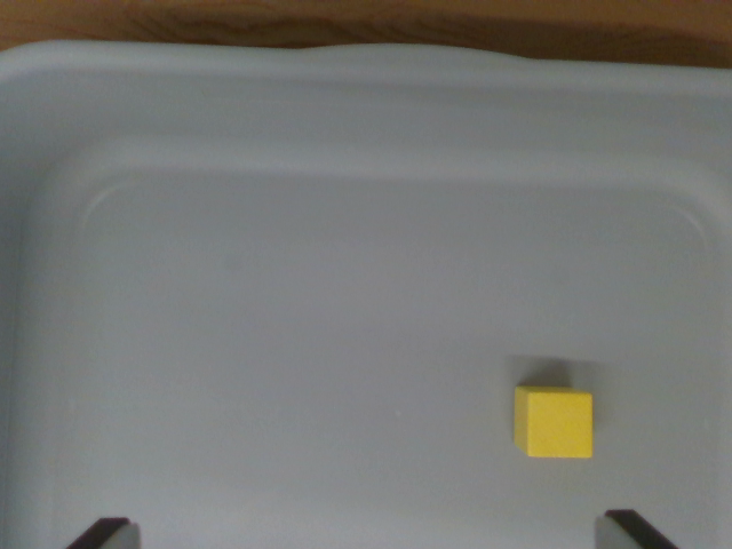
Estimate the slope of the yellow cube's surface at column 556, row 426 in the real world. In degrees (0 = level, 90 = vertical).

2 degrees

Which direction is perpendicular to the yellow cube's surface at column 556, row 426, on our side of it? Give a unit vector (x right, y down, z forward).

(-0.01, -0.09, -1.00)

